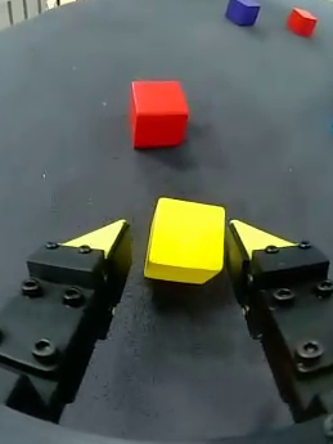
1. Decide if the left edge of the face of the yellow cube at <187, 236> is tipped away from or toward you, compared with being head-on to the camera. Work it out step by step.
Normal (right, down, forward): [0.09, -0.47, -0.88]
Result: toward
